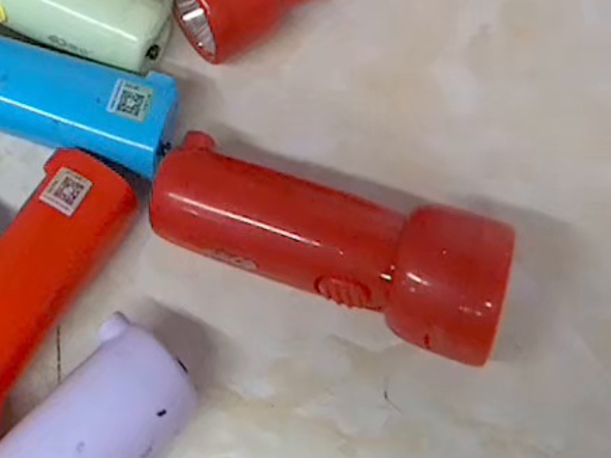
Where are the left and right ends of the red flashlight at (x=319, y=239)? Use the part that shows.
(x=154, y=179) and (x=504, y=307)
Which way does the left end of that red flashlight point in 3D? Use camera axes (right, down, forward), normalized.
(-0.93, -0.30, 0.19)
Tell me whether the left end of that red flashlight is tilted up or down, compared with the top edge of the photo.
Up.
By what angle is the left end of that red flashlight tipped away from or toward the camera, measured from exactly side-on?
10° away.
